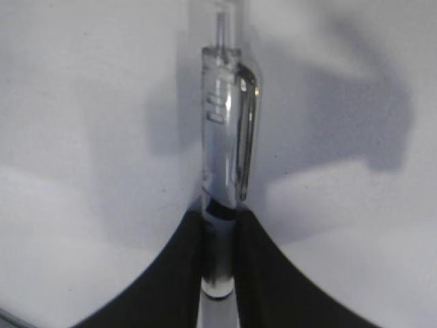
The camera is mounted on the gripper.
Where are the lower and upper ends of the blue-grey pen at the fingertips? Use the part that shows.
<218, 298> and <230, 9>
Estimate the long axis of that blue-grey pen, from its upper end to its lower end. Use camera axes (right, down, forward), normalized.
x=-0.03, y=0.93, z=0.36
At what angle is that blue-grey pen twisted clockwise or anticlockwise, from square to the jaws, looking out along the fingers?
2 degrees clockwise
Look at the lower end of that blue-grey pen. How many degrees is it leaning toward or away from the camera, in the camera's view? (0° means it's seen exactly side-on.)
23 degrees away
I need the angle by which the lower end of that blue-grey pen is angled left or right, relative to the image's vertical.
2 degrees left
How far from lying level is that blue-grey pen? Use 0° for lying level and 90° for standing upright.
5 degrees
